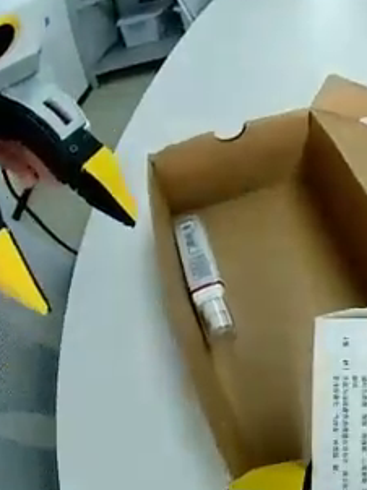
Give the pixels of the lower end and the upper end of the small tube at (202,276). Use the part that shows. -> (221,336) and (186,215)
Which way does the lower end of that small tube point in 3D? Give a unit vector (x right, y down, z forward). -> [0.22, 0.80, -0.56]
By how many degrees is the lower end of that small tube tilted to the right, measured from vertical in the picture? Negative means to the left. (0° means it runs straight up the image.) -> 16
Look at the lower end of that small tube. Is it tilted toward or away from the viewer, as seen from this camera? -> toward the viewer
